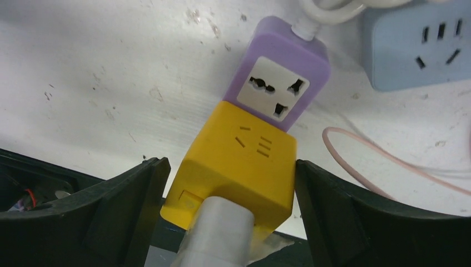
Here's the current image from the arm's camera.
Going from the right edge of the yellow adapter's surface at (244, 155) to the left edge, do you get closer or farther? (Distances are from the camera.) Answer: closer
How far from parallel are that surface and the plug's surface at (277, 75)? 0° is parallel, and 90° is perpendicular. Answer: 85 degrees
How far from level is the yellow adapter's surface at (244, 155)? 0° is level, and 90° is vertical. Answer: 87 degrees
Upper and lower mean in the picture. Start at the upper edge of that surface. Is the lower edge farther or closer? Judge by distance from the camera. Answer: closer
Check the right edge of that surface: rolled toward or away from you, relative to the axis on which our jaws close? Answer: away
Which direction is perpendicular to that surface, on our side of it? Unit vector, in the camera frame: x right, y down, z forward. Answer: [0.39, -0.64, -0.66]
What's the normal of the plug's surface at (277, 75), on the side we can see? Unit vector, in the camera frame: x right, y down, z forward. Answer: [-0.18, 0.57, -0.80]
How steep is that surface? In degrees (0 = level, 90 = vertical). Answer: 3 degrees
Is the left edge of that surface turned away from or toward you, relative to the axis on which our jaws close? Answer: away
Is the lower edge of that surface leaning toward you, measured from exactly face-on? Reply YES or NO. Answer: NO
